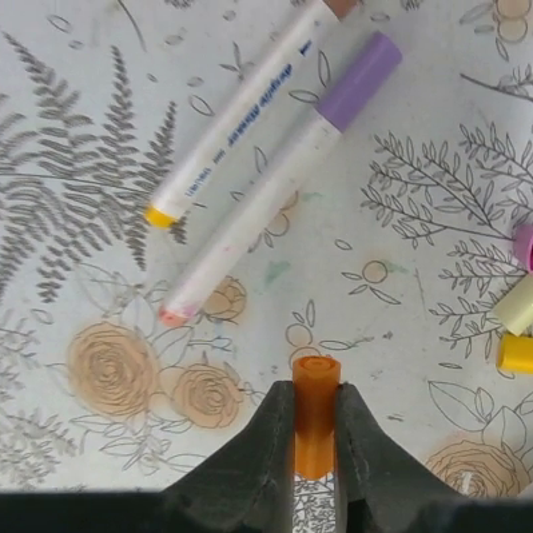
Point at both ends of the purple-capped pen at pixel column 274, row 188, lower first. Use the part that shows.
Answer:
column 163, row 323 and column 393, row 43
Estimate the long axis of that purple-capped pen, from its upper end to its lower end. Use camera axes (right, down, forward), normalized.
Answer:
x=-0.63, y=0.73, z=0.26
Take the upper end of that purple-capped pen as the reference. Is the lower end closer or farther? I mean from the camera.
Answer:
farther
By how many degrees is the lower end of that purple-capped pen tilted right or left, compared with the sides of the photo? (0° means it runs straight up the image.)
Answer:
left by 39°
